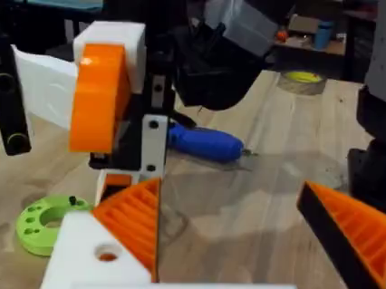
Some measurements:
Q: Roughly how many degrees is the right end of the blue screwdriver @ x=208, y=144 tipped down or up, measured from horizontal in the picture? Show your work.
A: Ends: right x=250, y=153; left x=167, y=136
Result: 12° down
